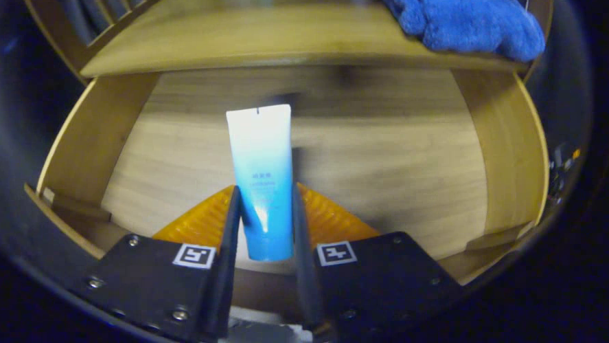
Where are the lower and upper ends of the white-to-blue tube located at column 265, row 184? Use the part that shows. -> column 275, row 260 and column 257, row 106
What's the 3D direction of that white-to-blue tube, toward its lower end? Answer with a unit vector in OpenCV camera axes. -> [0.10, 0.98, 0.14]
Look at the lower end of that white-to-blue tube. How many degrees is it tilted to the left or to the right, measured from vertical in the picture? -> To the right by 7 degrees.
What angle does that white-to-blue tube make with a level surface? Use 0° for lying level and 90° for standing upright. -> 27 degrees.
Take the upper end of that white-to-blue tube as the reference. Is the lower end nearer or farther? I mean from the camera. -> Farther.
